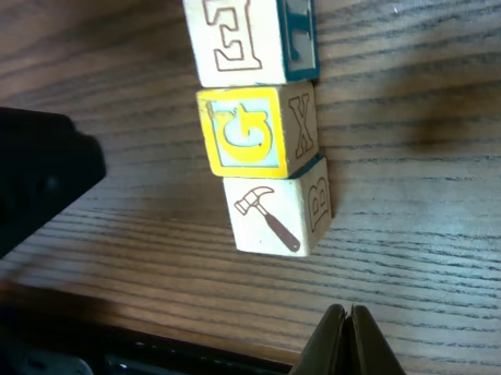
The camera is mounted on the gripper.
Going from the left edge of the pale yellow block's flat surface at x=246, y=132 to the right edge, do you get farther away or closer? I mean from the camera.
closer
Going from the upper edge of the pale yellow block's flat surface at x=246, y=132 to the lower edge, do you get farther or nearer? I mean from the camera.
farther
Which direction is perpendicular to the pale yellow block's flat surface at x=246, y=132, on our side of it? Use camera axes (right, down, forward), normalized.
[-0.50, 0.39, -0.78]
